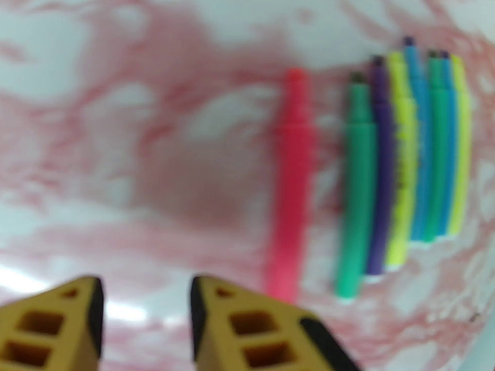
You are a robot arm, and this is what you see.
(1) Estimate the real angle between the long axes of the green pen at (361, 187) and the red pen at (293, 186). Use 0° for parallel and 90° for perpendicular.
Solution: 4 degrees.
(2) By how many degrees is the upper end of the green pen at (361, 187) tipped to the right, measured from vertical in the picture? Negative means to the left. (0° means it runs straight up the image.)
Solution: 3
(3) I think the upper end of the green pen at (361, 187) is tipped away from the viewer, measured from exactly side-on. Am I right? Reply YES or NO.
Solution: NO
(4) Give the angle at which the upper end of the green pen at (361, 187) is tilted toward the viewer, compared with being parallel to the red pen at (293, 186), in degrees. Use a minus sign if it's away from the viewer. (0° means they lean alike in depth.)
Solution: 3
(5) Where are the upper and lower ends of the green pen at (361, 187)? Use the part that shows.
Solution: (357, 73) and (346, 298)
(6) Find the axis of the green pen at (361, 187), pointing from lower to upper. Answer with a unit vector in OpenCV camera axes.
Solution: [-0.01, -0.99, -0.15]
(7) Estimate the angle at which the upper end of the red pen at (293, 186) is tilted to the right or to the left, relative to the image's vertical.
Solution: 4 degrees right.
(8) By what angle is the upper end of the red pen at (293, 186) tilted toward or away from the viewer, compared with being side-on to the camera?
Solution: 7 degrees toward.
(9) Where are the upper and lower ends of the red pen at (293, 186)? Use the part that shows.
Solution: (295, 68) and (278, 302)
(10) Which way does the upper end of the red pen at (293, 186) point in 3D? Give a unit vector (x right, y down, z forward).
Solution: [0.05, -0.99, -0.10]
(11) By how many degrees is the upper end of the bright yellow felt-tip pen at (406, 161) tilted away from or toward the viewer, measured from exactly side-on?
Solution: 5 degrees toward.
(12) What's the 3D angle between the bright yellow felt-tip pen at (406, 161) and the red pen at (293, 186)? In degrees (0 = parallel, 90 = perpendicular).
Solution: 4 degrees.
